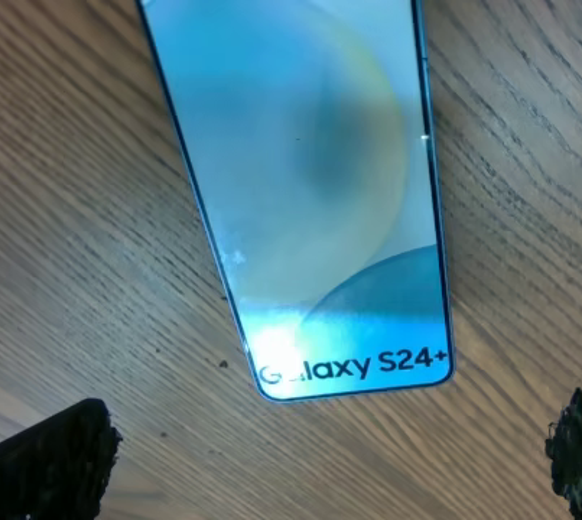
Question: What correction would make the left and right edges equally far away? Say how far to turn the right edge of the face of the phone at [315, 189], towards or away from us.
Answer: Turn it away from us by 6 degrees

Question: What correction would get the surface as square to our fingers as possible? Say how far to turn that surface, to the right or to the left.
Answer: Turn it to the right by 2 degrees

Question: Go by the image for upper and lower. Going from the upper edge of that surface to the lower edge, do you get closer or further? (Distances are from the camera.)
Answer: Further

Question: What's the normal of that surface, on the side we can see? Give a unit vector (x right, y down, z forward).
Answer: x=-0.14, y=0.42, z=-0.90

